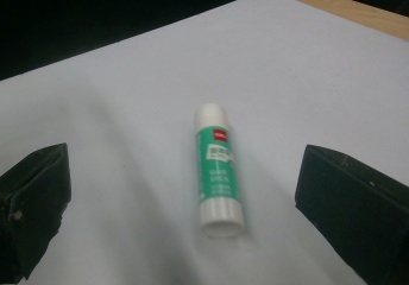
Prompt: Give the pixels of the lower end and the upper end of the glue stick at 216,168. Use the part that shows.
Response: 222,237 and 209,103

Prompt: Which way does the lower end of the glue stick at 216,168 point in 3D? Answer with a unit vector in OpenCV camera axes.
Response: [0.06, 0.76, -0.64]

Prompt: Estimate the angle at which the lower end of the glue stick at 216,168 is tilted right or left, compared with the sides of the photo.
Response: right by 6 degrees

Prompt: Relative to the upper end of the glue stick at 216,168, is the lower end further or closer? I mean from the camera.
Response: closer

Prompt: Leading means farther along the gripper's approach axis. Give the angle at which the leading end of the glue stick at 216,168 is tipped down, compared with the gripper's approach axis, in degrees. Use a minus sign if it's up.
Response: -32

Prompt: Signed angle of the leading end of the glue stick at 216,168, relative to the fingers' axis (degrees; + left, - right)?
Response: -4

